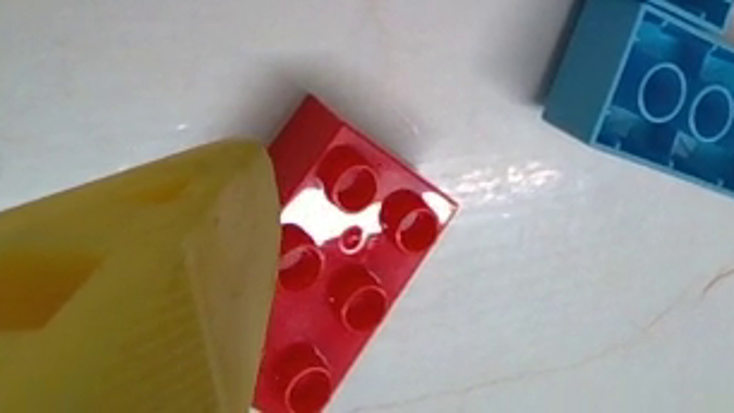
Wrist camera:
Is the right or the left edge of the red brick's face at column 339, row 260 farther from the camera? Right
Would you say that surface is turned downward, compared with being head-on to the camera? Yep
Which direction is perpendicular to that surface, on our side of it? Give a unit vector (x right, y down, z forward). [0.46, 0.33, -0.82]
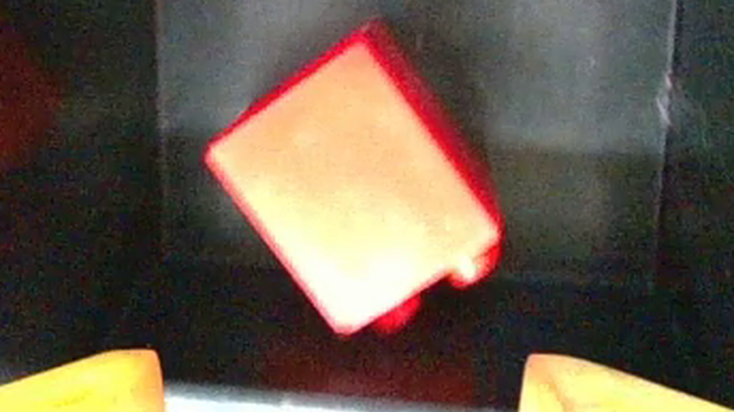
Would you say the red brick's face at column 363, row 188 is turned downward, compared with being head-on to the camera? Yep
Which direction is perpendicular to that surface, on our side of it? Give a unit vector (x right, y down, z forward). [-0.06, 0.30, -0.95]
